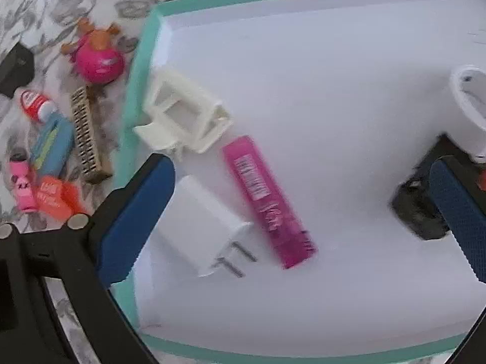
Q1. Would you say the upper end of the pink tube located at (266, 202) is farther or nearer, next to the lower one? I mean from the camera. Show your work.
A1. Ends: upper (234, 139); lower (302, 262)
Axis, lower to upper (right, down, forward): [-0.42, -0.87, 0.25]
Result: Farther

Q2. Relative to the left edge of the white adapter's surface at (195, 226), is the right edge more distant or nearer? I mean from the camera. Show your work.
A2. Normal (right, down, forward): [-0.29, -0.12, -0.95]
Result: Nearer

